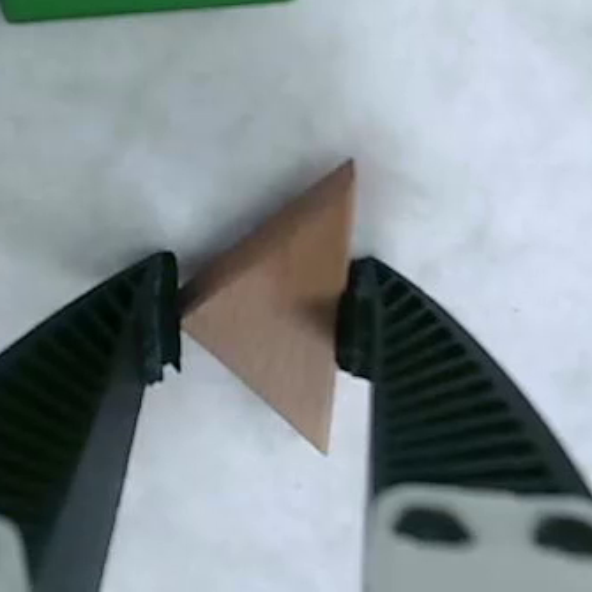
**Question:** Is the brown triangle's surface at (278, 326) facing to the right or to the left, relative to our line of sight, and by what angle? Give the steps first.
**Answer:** Normal (right, down, forward): (0.12, 0.59, -0.80)
Result: 7 degrees right

